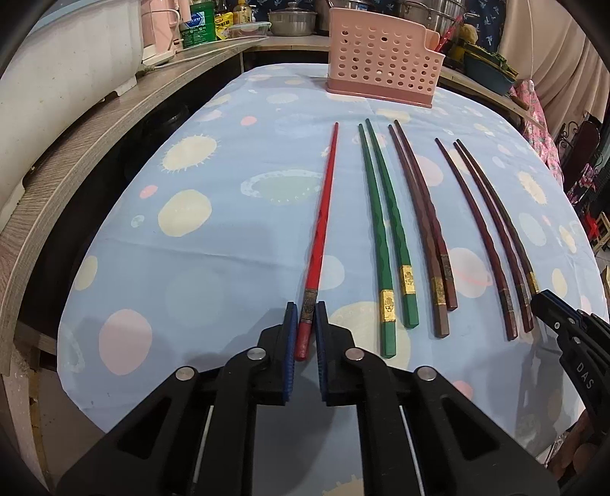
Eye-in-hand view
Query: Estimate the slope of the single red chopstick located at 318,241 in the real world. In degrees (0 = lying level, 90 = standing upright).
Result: 0 deg
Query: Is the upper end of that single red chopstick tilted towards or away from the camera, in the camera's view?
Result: Away
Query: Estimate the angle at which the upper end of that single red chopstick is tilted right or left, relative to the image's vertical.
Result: Right by 9 deg
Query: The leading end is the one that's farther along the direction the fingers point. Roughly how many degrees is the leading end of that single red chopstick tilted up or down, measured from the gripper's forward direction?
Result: Up by 42 deg
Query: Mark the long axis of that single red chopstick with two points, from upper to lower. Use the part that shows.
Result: 336,122 and 299,361
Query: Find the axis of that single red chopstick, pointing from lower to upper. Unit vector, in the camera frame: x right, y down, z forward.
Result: (0.16, -0.83, 0.53)
